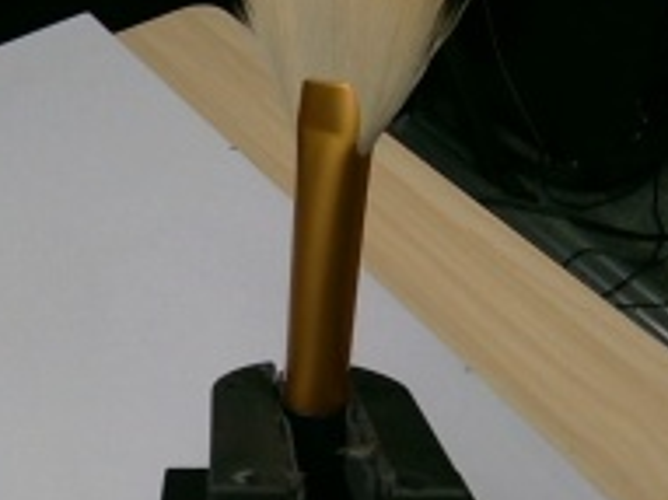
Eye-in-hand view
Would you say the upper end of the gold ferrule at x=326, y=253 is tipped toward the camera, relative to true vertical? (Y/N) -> N
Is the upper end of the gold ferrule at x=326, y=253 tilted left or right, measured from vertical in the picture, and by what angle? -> 4° right
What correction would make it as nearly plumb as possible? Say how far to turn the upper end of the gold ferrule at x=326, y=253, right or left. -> turn it 2° left
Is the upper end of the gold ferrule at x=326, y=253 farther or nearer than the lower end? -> nearer
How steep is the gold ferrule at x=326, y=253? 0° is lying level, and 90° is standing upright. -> 62°
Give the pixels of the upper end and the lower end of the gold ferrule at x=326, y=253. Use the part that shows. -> x=337, y=82 and x=316, y=415
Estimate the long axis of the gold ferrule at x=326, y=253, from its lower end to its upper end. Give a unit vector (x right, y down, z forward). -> (0.06, -0.96, -0.28)
